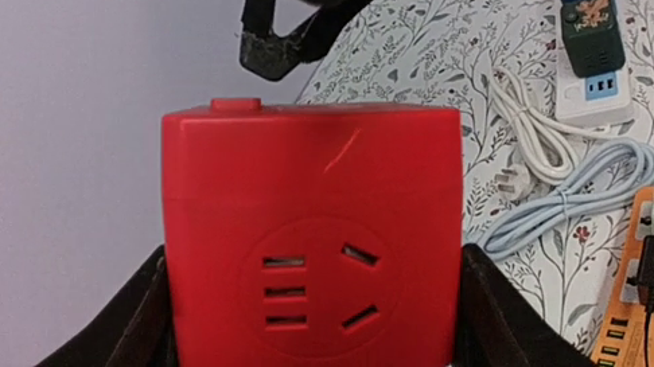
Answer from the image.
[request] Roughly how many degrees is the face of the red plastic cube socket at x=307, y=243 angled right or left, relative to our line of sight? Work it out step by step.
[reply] Normal (right, down, forward): x=0.12, y=0.19, z=-0.97
Result: 5° right
